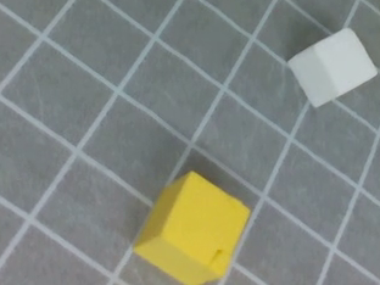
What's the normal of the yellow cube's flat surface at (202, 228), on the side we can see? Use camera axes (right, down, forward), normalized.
[0.41, -0.25, -0.88]

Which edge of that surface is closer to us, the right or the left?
Left.

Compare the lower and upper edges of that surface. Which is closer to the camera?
Lower.

